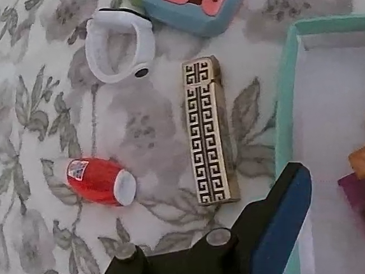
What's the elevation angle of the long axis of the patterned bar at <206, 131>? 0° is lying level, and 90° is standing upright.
1°

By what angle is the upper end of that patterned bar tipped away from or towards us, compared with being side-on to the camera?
away from us by 15°

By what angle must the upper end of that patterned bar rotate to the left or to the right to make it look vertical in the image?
turn it to the right by 8°

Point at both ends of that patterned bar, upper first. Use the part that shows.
<199, 57> and <219, 205>

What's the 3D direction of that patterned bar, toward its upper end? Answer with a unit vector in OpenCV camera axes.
x=-0.11, y=-0.97, z=0.24

